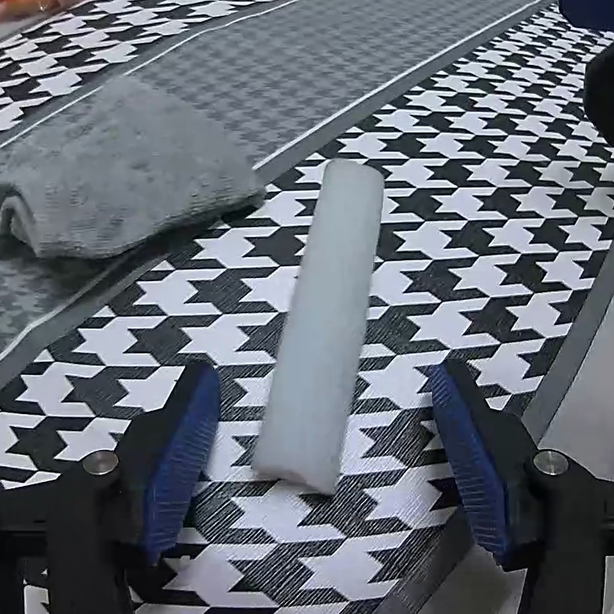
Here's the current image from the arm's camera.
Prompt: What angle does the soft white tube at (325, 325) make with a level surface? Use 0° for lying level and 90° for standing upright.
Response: 2°.

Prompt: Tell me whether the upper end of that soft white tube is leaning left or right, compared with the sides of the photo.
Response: Right.

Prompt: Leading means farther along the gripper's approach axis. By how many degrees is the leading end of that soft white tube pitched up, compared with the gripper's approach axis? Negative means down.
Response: 38

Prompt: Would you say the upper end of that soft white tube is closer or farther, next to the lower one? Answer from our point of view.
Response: Farther.

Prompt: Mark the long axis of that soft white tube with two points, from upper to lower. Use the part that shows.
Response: (358, 161) and (292, 487)

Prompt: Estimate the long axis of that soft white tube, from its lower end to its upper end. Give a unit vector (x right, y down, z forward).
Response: (0.20, -0.86, 0.47)

